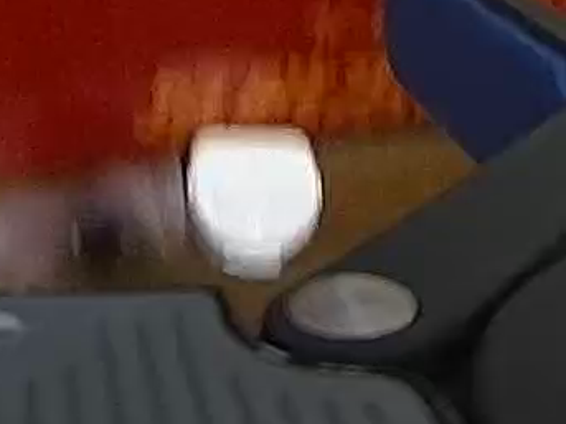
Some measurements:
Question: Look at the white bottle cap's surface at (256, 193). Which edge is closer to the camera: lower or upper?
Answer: the lower edge

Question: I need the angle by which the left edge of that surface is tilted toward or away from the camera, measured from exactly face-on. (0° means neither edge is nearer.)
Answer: 18 deg toward the camera

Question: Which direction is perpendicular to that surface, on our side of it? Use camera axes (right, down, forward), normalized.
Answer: [0.30, -0.42, -0.86]

